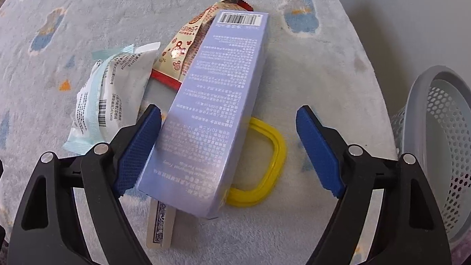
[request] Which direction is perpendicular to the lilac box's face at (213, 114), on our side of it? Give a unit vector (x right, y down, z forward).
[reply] [0.02, -0.31, -0.95]
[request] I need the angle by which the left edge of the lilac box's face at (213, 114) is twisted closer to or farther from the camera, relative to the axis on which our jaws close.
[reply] 0 degrees
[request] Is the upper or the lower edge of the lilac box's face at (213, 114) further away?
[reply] the upper edge
